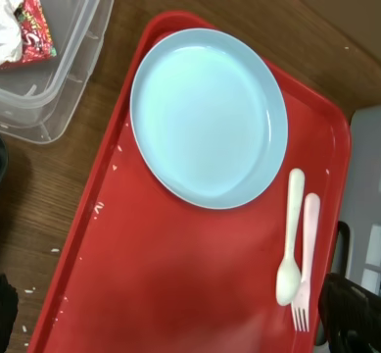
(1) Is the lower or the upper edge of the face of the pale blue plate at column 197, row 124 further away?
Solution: upper
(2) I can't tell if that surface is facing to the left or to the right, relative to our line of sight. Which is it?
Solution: right
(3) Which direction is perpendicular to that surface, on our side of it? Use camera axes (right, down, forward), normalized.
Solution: x=0.46, y=-0.08, z=-0.89
